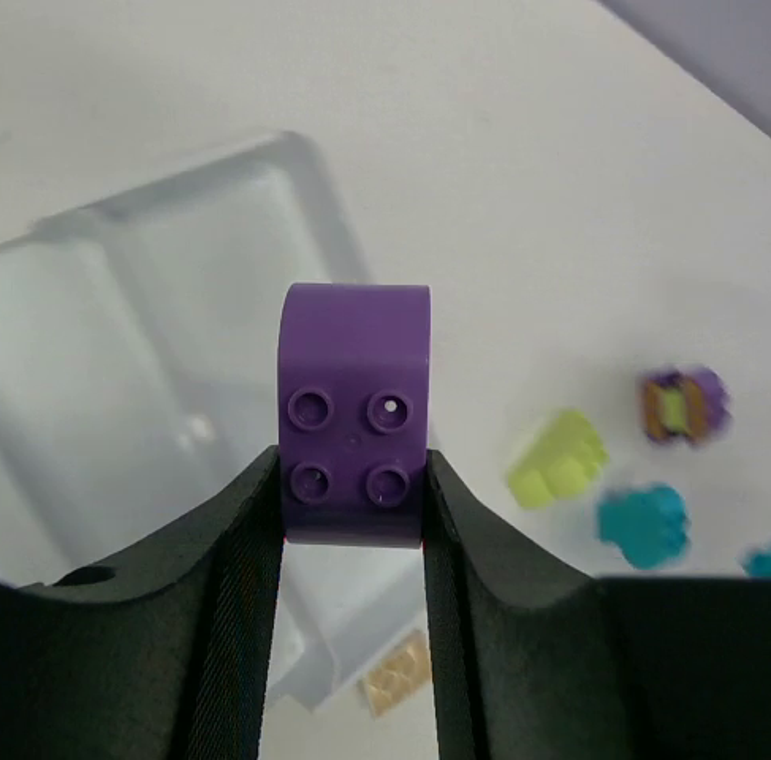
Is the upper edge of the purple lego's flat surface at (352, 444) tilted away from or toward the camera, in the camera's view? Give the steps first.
Normal (right, down, forward): [0.01, 0.22, -0.98]
Result: Toward the camera
